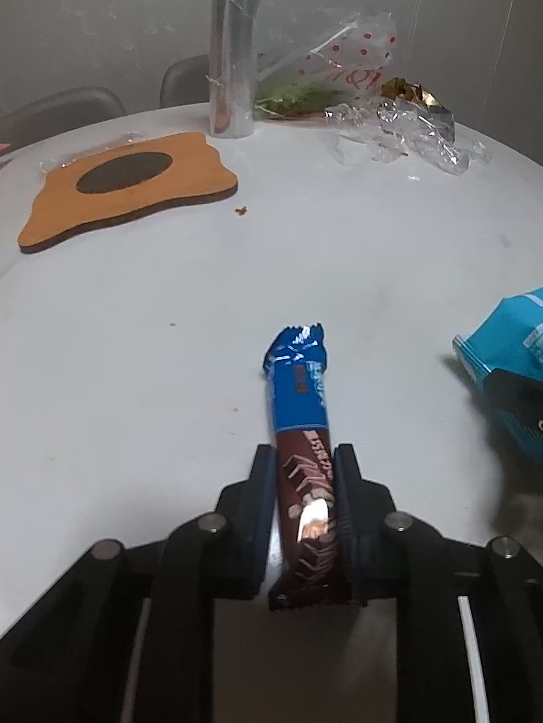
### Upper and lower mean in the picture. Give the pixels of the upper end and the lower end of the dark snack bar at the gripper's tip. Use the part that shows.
(297, 325) and (312, 608)

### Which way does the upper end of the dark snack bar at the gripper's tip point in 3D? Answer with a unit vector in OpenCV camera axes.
[0.01, -0.76, 0.65]

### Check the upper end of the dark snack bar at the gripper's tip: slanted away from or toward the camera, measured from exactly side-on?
away

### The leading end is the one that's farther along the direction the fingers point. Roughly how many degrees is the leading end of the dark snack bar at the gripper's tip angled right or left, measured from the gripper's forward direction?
3° left

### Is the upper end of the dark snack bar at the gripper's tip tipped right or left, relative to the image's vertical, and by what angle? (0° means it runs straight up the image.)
3° left

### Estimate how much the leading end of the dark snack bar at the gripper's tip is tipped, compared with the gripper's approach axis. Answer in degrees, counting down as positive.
-34

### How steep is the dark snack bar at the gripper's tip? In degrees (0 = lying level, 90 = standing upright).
5°

